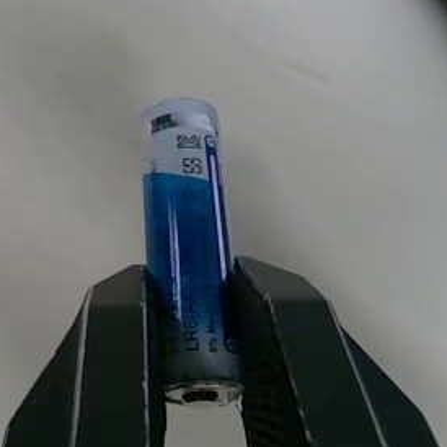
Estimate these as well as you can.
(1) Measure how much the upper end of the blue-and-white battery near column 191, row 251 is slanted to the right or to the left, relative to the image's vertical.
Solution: left by 4°
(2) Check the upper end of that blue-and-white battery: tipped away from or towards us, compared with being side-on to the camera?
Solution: away
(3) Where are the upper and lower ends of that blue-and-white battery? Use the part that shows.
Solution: column 180, row 98 and column 201, row 405
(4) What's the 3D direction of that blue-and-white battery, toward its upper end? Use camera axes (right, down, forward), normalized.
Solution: x=-0.09, y=-0.80, z=0.59
